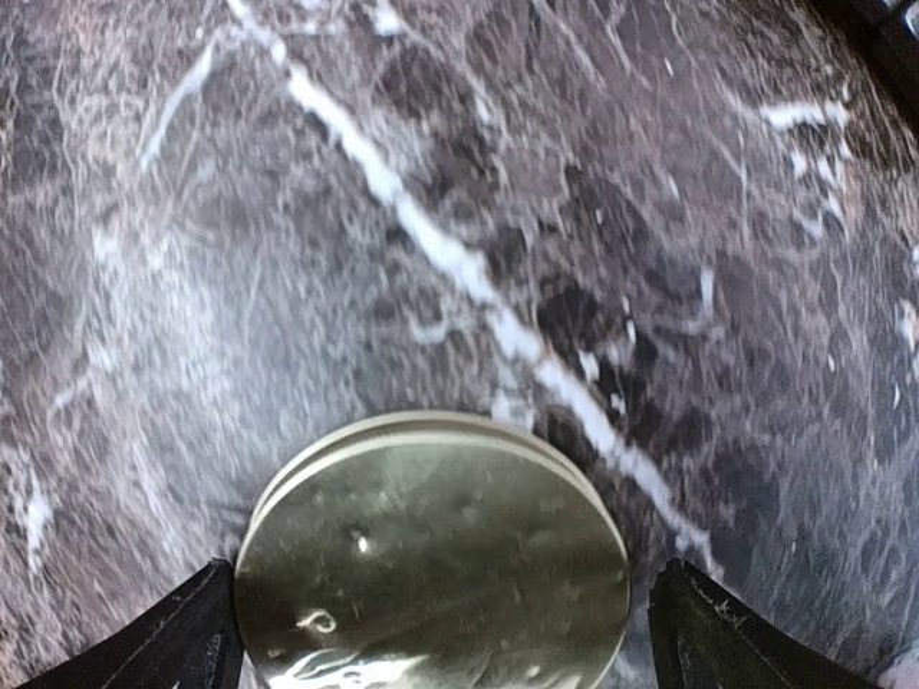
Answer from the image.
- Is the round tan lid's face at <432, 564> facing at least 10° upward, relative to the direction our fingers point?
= Yes
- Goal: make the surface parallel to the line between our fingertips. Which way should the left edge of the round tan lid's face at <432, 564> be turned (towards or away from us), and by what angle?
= Turn it away from us by 1°
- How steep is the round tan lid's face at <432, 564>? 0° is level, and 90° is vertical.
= 2°
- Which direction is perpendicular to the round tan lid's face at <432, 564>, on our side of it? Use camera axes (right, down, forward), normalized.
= [0.04, 0.02, -1.00]
